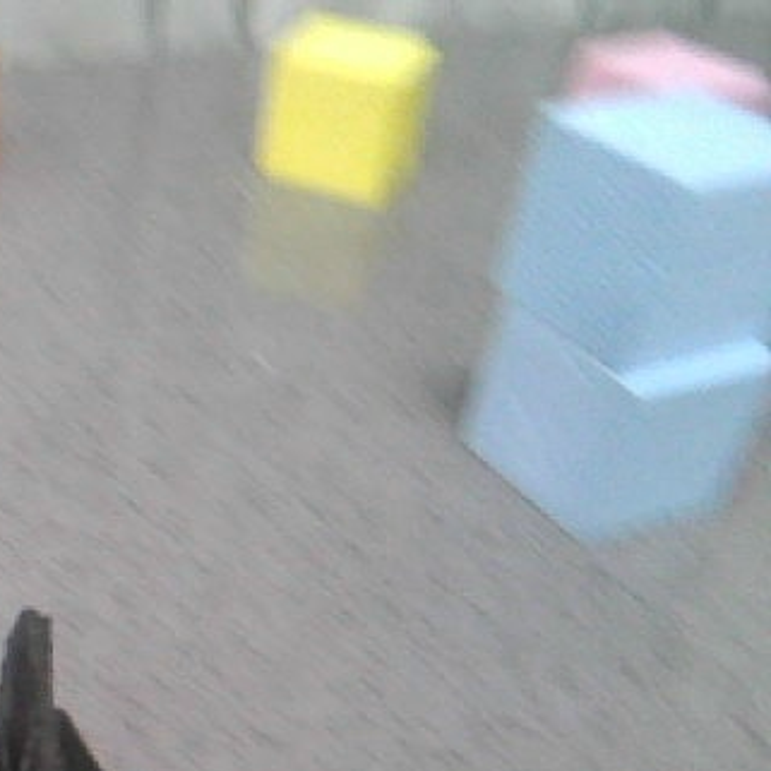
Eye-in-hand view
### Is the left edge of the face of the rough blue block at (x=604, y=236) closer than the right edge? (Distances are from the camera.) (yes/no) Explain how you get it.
Normal (right, down, forward): [-0.77, 0.21, -0.60]
Result: No

